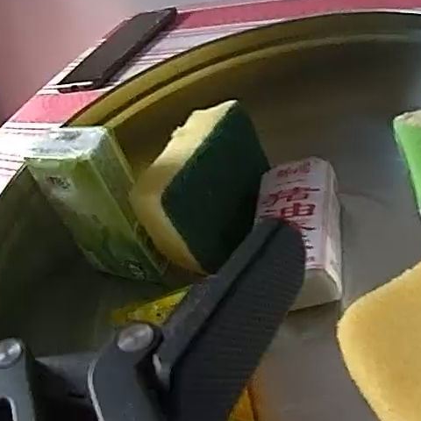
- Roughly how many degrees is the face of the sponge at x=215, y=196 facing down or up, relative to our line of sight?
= down by 5 degrees
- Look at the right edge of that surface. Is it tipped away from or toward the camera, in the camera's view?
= away from the camera
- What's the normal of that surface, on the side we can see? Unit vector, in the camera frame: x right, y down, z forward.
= x=0.65, y=0.08, z=-0.76
